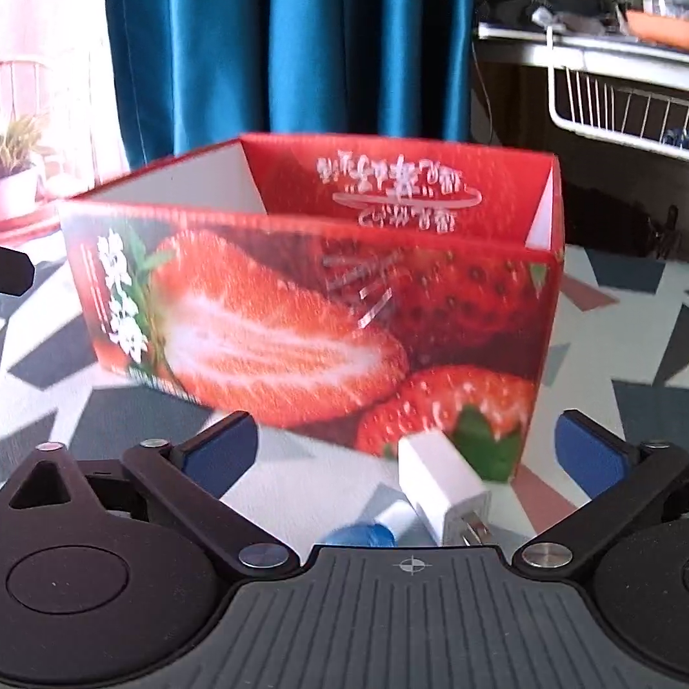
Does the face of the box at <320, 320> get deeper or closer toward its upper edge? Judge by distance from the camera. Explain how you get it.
Normal (right, down, forward): [-0.39, 0.51, -0.77]
Result: closer
